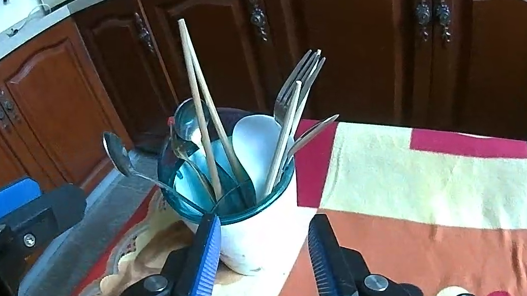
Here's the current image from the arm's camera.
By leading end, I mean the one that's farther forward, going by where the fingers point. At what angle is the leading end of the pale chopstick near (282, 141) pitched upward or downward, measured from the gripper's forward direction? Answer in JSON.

{"direction": "down", "degrees": 67}

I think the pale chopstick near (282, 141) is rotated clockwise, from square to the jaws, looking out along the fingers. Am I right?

yep

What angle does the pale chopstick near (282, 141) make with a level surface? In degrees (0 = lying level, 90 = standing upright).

66°

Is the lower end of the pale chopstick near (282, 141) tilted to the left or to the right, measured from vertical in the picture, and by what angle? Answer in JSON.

{"direction": "left", "degrees": 17}

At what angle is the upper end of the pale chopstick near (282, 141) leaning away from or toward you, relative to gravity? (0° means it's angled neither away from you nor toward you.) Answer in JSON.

{"direction": "toward", "degrees": 2}

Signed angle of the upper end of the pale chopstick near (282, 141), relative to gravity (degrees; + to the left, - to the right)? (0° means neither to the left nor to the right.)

-24

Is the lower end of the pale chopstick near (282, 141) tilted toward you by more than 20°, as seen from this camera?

nope

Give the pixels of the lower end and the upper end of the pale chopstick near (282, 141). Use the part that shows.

(264, 201) and (300, 81)

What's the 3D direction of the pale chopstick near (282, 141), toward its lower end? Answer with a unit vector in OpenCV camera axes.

x=-0.20, y=0.77, z=0.60

